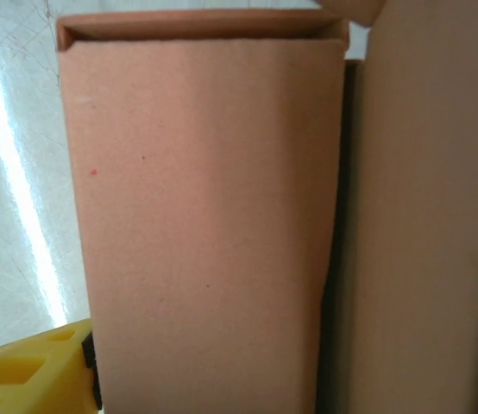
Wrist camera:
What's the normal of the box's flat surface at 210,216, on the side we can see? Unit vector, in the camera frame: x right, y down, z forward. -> [0.05, 0.28, -0.96]
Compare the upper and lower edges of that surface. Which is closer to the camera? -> upper
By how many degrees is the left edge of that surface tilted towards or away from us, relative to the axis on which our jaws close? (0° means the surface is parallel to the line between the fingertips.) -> away by 3 deg
